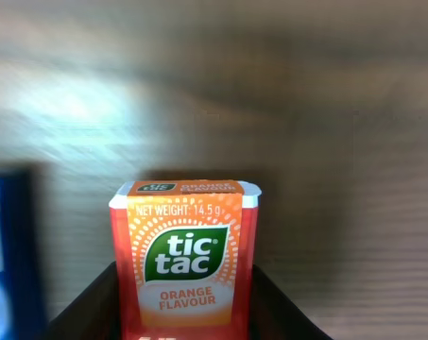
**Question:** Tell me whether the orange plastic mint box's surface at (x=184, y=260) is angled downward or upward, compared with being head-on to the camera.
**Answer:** Down

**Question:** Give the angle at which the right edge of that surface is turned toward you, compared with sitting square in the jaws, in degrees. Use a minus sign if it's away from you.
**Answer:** -5

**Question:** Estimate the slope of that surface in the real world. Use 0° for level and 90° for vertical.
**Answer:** 1 degree

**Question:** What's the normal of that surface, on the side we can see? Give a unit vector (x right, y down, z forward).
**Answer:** (0.13, 0.16, -0.98)

